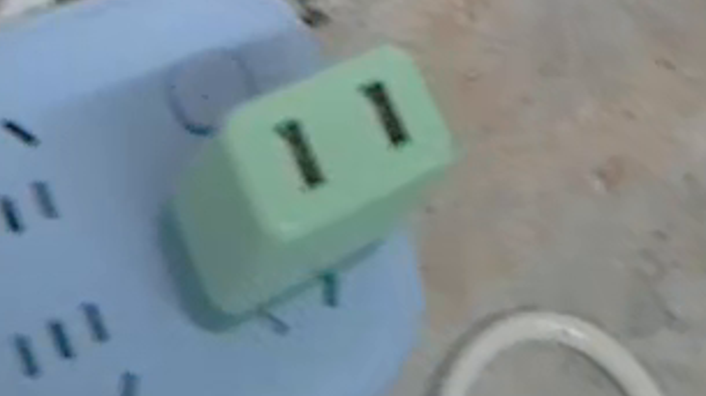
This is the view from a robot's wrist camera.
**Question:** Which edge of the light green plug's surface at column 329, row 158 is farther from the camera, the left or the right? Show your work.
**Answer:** Normal (right, down, forward): (0.33, -0.34, -0.88)
Result: the right edge

